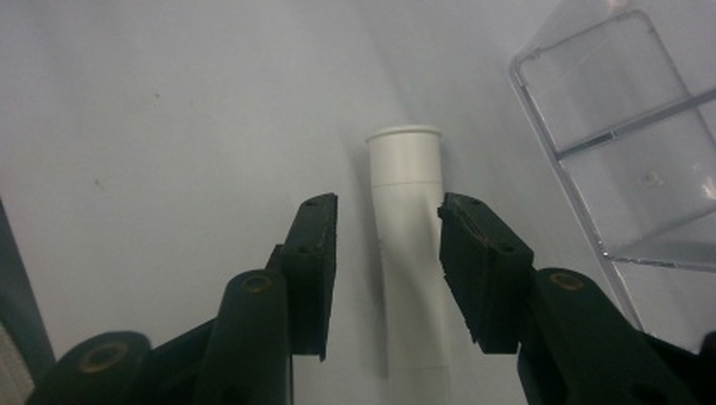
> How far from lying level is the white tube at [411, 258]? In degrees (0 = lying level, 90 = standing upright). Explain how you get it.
Ends: upper [399, 127]; lower [424, 404]
Axis, lower to upper (right, down, forward): x=-0.08, y=-1.00, z=0.06
Up: x=-0.04, y=-0.09, z=-1.00
Result: 2 degrees
